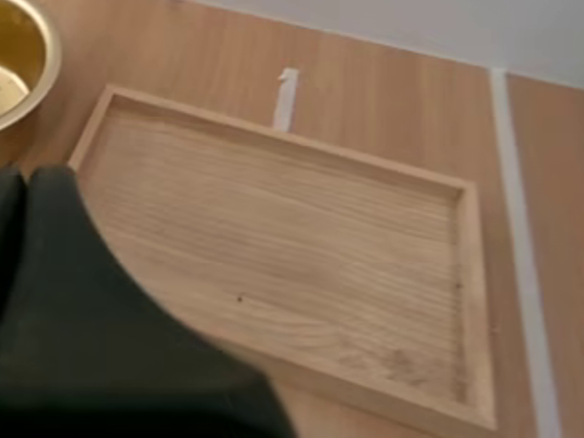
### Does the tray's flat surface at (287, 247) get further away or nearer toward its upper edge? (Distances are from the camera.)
Further away

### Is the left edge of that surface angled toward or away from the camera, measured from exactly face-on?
Toward

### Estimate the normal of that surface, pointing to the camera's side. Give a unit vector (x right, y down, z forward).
[0.20, -0.52, -0.83]

